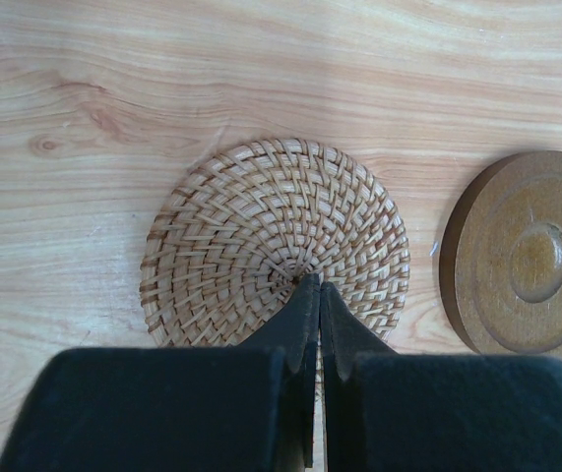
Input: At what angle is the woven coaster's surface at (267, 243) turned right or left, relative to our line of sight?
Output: 11° right
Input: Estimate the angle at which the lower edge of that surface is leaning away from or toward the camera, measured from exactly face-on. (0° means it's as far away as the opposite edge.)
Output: 7° away from the camera
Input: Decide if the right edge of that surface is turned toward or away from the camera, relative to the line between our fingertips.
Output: away from the camera
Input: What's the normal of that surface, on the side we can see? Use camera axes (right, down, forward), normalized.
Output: x=0.22, y=0.10, z=-0.97
